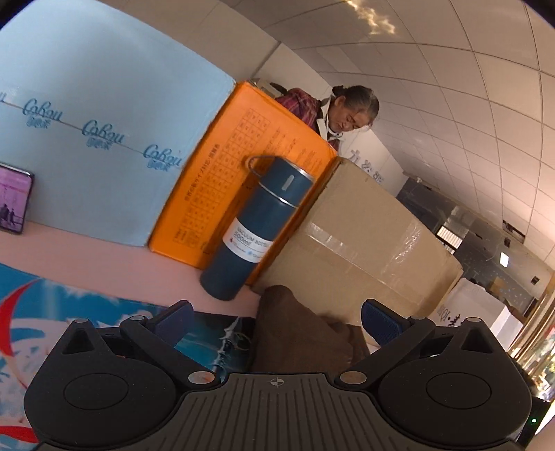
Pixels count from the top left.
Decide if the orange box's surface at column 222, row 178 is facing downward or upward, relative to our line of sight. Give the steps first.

Normal (right, down, forward): [0.38, 0.43, -0.82]
Result: down

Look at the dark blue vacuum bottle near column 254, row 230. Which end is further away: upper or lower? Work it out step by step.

Ends: upper column 298, row 167; lower column 211, row 295
Axis, lower to upper (right, down, forward): [0.57, -0.80, -0.21]
Result: lower

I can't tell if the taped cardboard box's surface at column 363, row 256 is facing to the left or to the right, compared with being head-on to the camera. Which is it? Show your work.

Normal (right, down, forward): [0.13, 0.29, -0.95]
Result: right

